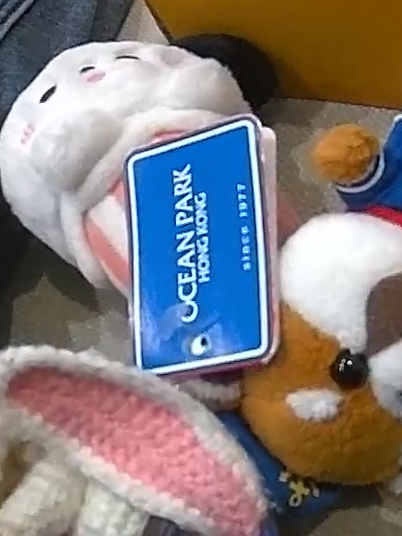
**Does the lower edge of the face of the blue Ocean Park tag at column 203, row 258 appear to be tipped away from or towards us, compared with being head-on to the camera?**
Towards us

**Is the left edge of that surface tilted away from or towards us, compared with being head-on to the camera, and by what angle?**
30 degrees away from us

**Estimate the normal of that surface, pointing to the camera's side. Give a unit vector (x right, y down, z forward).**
x=-0.48, y=-0.26, z=-0.84

